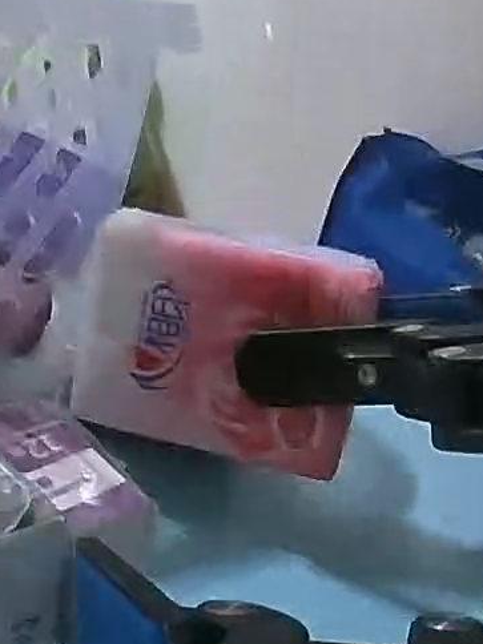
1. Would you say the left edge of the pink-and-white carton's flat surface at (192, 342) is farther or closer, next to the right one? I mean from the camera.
farther
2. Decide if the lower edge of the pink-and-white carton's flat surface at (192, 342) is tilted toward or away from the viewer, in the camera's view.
away from the viewer
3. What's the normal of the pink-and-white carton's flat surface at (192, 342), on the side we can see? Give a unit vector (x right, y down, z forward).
(-0.16, 0.21, -0.96)
